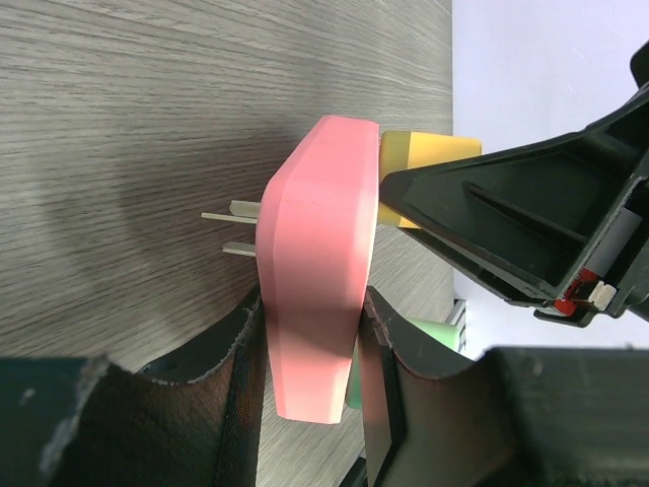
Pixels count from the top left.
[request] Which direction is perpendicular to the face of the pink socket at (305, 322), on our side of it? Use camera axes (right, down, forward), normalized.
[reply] [-0.10, 0.67, -0.74]
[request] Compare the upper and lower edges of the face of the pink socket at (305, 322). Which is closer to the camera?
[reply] the upper edge
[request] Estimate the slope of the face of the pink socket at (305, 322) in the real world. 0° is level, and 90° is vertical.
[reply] 71°
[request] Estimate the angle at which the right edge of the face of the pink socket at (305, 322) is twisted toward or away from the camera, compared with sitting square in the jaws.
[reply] toward the camera by 6°
